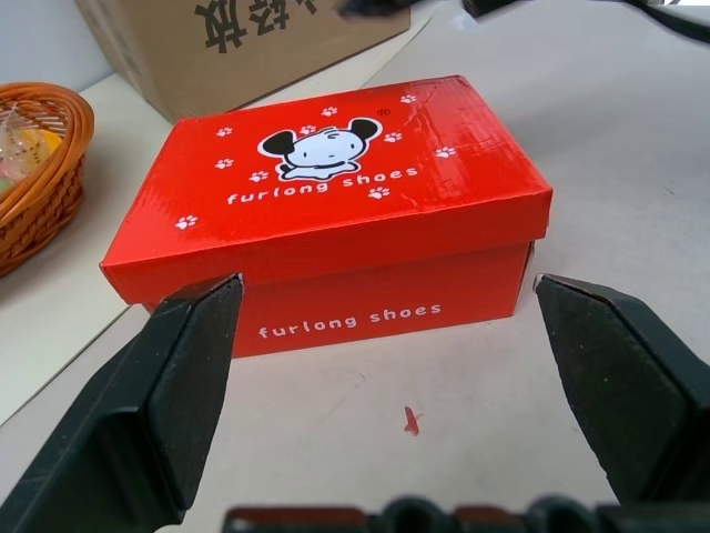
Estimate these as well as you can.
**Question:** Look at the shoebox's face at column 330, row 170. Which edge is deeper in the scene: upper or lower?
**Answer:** the upper edge

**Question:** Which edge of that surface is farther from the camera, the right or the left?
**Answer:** the left edge

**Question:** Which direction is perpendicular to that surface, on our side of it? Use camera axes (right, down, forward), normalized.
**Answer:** (-0.15, -0.71, -0.69)

